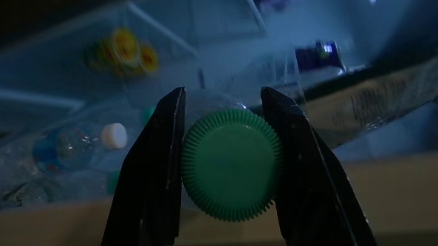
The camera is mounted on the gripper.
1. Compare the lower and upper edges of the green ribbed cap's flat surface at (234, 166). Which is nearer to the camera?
Upper.
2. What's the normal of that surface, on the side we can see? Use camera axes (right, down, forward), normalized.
[-0.02, 0.12, -0.99]
